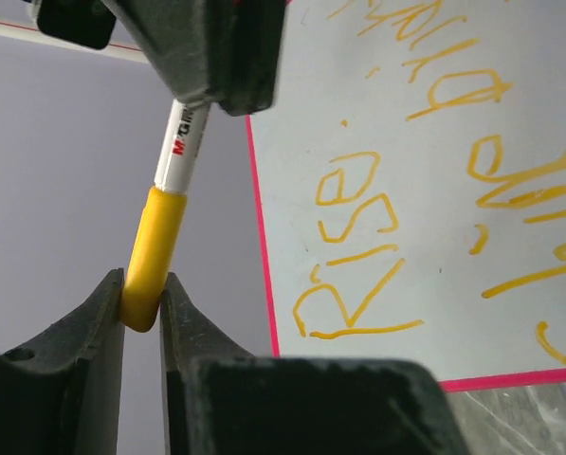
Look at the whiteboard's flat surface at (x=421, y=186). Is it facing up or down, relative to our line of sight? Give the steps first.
Normal (right, down, forward): x=-0.52, y=-0.36, z=-0.77
Result: Up
